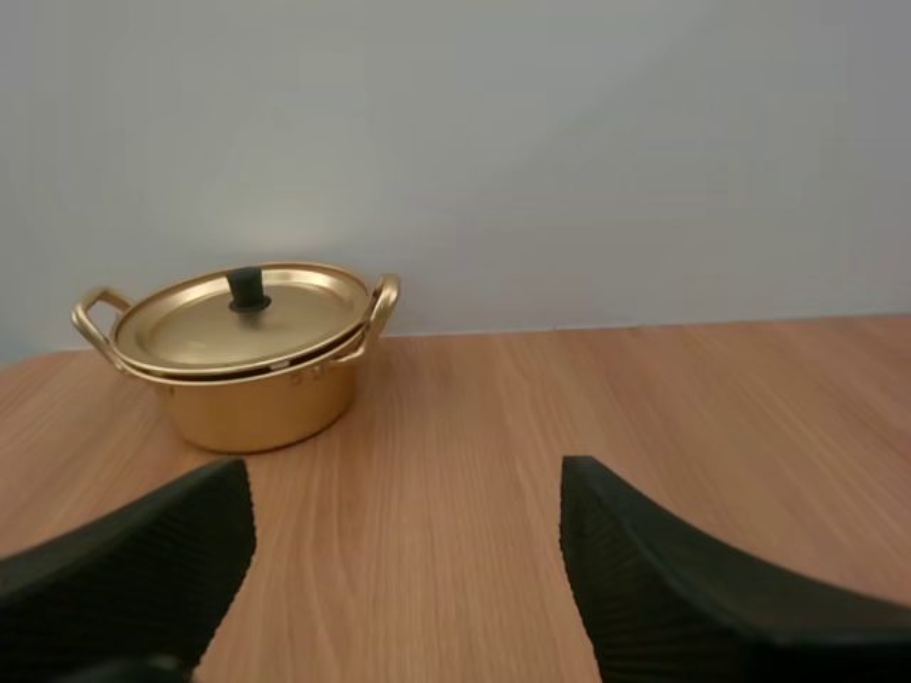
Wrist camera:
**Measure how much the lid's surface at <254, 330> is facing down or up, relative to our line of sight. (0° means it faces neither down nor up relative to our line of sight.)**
65° up

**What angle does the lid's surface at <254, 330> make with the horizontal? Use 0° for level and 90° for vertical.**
1°

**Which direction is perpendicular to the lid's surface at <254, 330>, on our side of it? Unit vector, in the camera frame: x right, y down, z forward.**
x=-0.04, y=-0.88, z=-0.47

